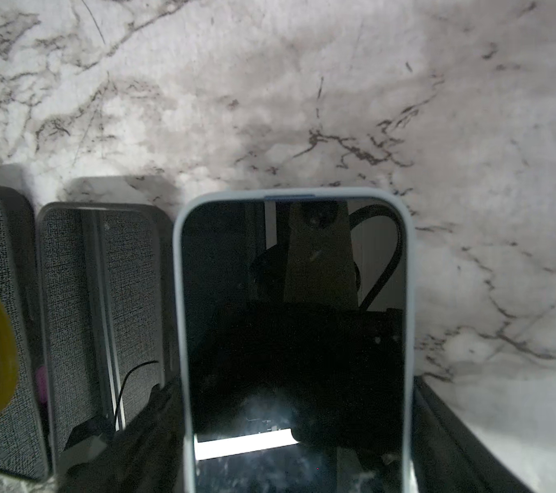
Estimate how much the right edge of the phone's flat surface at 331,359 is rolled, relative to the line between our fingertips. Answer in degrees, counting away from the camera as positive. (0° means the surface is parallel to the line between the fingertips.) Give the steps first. Normal (right, down, forward): x=-0.18, y=0.04, z=-0.98
Line between the fingertips: x=1.00, y=0.00, z=-0.06
Result: -7
